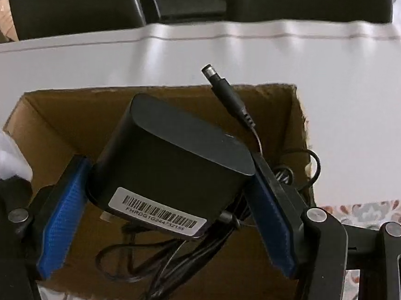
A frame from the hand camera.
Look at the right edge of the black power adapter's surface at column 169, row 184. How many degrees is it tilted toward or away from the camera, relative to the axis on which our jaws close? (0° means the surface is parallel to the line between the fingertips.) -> 0 degrees
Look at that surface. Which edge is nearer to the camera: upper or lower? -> the upper edge
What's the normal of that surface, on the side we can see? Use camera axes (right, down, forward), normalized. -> [0.11, 0.46, -0.88]
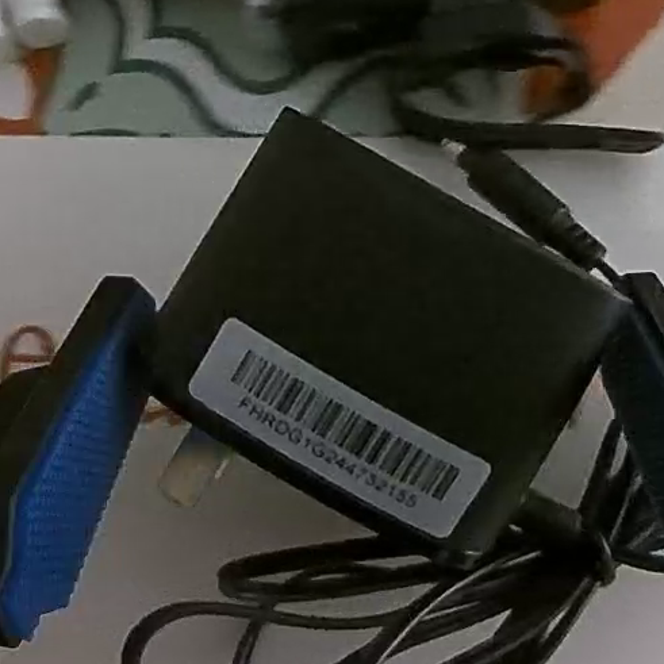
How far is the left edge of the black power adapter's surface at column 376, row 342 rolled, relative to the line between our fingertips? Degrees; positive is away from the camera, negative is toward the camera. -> 5
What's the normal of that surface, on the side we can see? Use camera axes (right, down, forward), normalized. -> [-0.13, 0.01, -0.99]
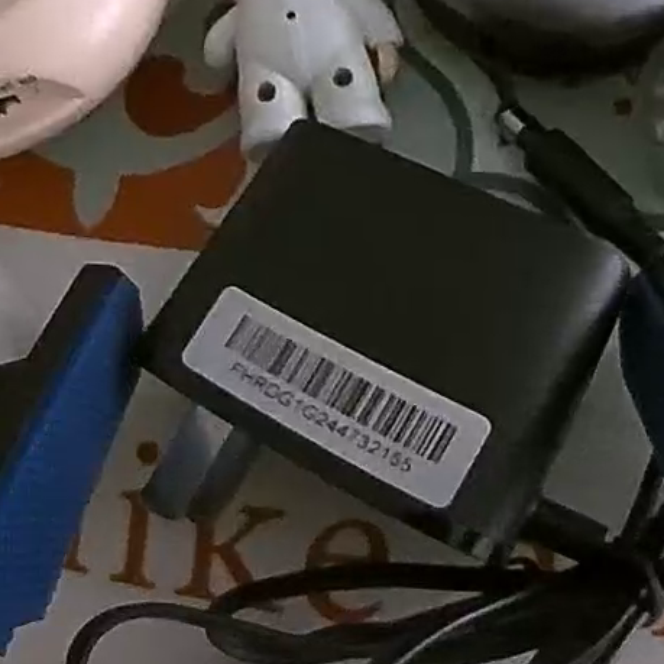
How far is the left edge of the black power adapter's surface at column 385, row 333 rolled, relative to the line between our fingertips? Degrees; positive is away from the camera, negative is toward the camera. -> 7
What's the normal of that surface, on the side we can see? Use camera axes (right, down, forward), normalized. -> [-0.16, -0.27, -0.95]
